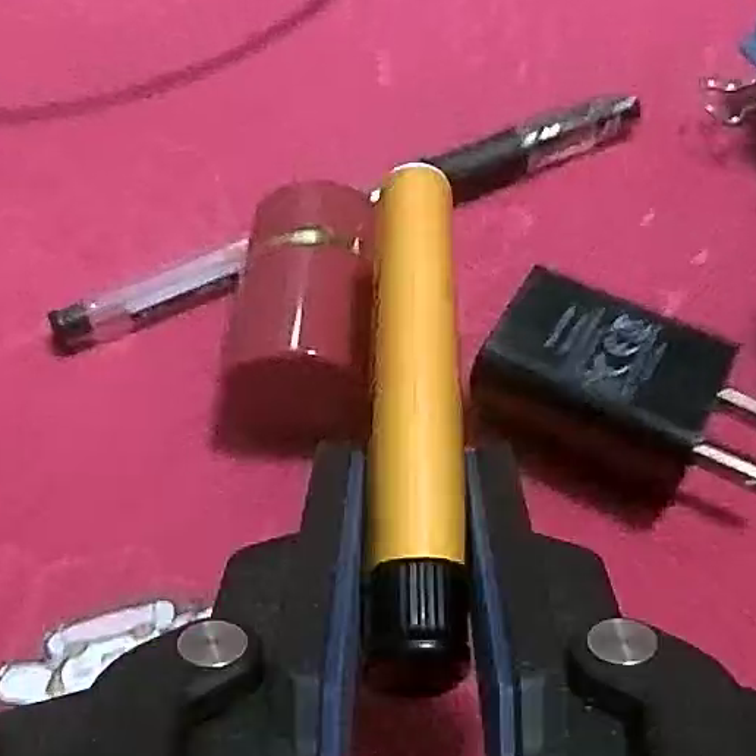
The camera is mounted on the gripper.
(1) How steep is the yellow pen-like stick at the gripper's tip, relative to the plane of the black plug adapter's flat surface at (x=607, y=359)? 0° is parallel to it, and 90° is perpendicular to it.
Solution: 0 degrees
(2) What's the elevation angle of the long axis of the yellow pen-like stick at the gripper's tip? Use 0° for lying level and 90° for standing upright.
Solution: 1 degree
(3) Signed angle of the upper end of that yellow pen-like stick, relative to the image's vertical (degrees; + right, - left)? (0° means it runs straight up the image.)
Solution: 0
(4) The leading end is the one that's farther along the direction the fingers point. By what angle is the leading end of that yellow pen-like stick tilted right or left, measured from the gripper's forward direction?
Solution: 0 degrees
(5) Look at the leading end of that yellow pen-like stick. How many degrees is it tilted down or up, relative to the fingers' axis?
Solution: 33 degrees up
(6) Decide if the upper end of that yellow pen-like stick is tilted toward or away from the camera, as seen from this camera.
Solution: Away from the camera
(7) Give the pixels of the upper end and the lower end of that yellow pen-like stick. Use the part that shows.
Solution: (x=411, y=164) and (x=415, y=693)
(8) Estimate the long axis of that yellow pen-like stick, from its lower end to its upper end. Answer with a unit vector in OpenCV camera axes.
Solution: x=0.02, y=-0.83, z=0.55
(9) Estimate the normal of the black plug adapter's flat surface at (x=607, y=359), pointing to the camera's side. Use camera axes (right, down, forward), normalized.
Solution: x=-0.05, y=-0.56, z=-0.83
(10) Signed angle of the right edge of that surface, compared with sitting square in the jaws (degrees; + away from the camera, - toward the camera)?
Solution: -3
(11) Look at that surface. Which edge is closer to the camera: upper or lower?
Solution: The lower edge
